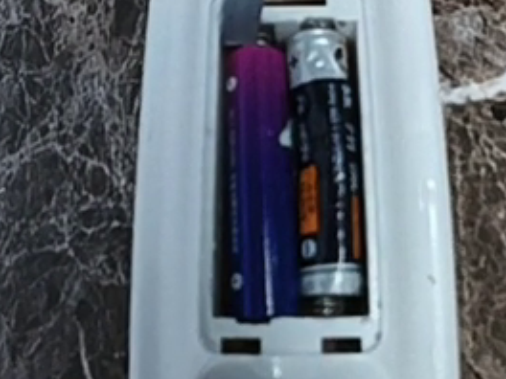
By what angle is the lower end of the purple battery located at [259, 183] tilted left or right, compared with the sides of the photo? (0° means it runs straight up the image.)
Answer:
right by 3°
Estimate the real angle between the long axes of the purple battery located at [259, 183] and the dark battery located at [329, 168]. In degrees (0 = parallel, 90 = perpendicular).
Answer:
1°
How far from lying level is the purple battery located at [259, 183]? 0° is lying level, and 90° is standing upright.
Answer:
7°
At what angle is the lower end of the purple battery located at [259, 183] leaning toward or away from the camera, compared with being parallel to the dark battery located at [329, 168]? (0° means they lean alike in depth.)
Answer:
0°
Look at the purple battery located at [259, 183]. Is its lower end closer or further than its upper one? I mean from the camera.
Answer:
closer
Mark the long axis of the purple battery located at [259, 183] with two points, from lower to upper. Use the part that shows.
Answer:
[265, 320] and [253, 46]
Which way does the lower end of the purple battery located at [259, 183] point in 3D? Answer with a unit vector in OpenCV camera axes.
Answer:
[0.04, 0.97, -0.26]
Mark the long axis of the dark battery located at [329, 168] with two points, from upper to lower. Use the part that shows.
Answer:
[321, 21] and [335, 315]
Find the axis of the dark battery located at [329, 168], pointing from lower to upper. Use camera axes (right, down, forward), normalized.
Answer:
[-0.02, -0.97, 0.25]
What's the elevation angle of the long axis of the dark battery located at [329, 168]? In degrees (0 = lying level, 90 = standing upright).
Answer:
8°
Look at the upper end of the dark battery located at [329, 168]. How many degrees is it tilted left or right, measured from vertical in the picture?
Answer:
left by 3°
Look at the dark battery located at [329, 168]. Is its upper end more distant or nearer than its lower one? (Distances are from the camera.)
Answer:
more distant
